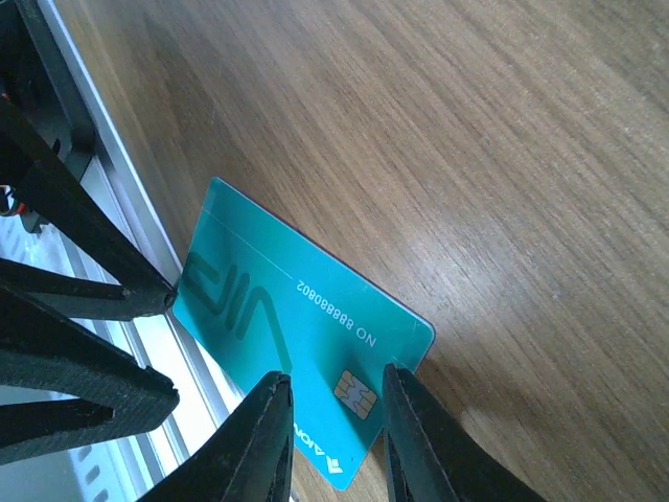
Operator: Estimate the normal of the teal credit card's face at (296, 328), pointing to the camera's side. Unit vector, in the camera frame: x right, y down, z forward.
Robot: x=-0.57, y=0.02, z=-0.82
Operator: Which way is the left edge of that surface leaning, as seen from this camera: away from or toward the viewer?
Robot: Away from the viewer.
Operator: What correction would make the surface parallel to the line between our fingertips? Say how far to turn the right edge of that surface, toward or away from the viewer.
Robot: Turn it away from the viewer by 35 degrees.
